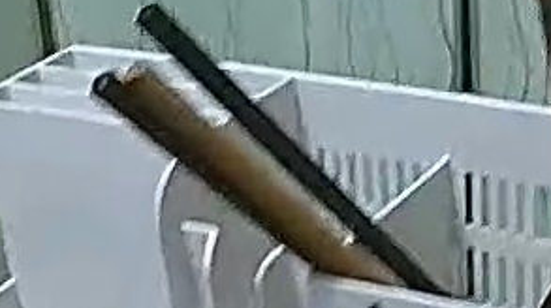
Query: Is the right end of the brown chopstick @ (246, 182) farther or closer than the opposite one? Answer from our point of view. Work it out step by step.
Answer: Ends: right (389, 296); left (103, 68)
Axis, left to right (right, down, forward): [0.70, 0.58, 0.41]
Result: Farther
